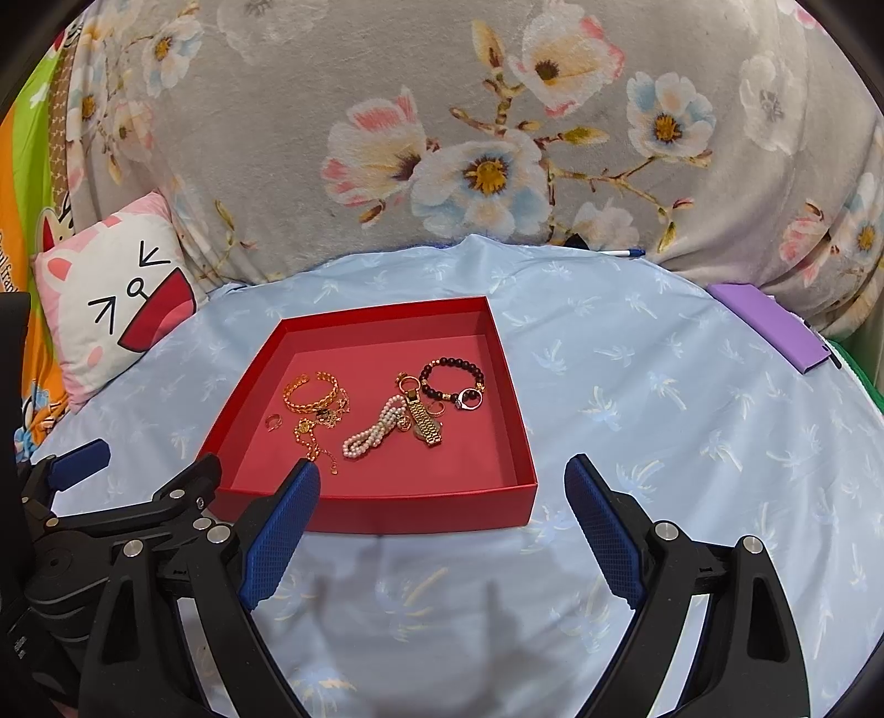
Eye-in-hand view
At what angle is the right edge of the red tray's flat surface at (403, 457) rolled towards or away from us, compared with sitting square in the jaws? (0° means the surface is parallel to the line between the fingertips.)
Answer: 5 degrees towards us.
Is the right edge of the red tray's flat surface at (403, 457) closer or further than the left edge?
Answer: Closer.
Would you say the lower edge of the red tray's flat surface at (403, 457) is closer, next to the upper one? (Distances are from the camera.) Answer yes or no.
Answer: Yes.
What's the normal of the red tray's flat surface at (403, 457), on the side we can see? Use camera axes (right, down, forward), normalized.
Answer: x=-0.09, y=-0.80, z=-0.59
